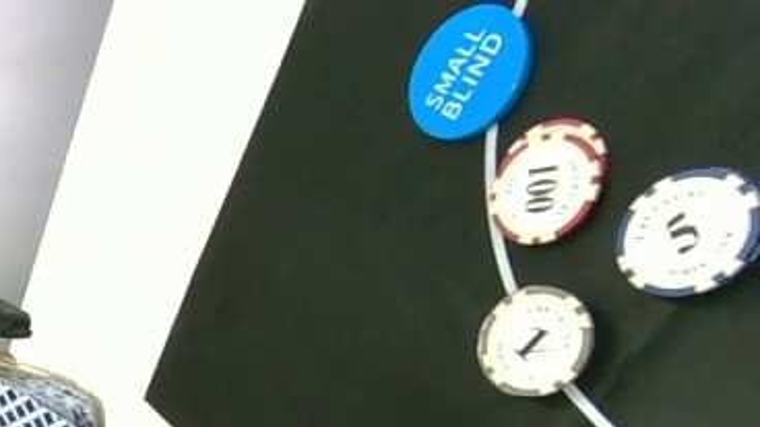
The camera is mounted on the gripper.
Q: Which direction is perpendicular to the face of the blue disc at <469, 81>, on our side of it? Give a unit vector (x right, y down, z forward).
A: [-0.57, -0.17, -0.80]
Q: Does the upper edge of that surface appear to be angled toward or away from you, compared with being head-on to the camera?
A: away
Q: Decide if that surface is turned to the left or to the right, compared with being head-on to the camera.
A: left
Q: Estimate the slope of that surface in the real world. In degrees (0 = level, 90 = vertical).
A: 2°
